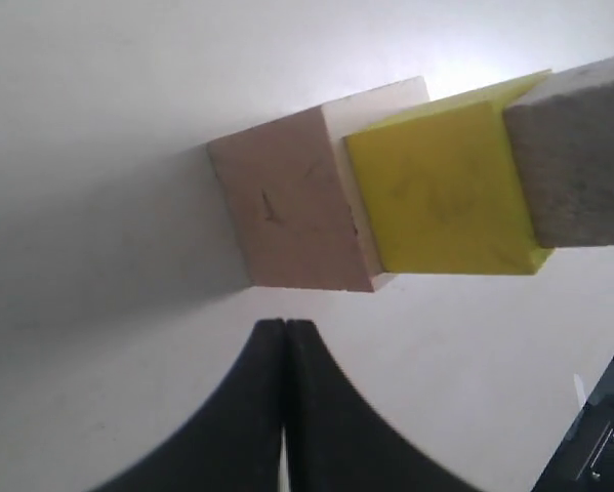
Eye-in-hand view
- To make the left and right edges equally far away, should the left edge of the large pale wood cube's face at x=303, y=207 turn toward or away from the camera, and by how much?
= Turn it 44° toward the camera.
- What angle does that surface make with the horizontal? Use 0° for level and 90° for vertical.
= 90°.
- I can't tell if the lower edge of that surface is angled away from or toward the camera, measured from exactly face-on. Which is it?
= Away.
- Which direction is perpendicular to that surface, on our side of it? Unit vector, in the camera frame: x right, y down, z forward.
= [-0.66, 0.34, -0.67]
